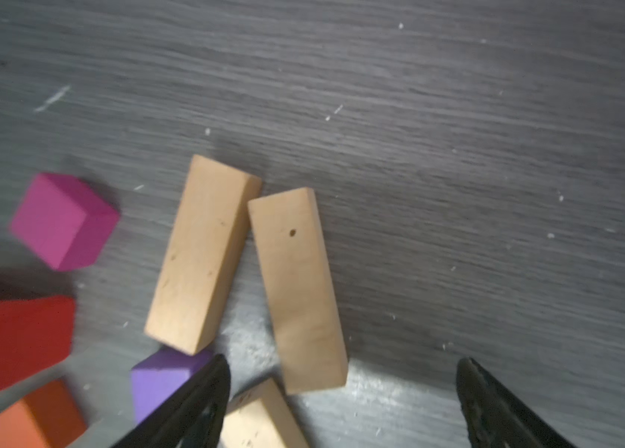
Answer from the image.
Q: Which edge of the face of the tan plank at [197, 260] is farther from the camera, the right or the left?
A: Left.
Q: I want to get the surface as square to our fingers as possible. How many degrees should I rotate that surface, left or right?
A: Turn it 6 deg right.
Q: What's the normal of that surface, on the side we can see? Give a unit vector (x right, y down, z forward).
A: (-0.21, 0.05, -0.98)
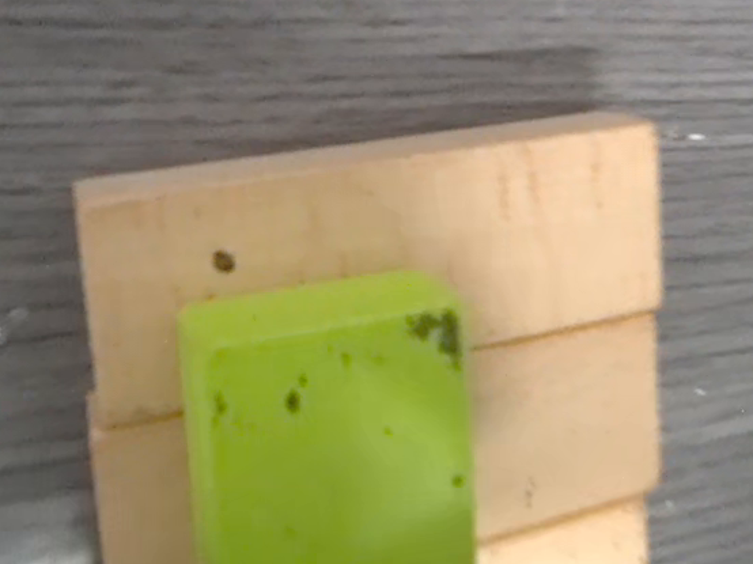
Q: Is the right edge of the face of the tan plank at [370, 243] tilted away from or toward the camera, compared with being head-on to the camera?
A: Away.
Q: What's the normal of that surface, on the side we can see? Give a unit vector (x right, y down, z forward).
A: (0.32, 0.25, -0.91)
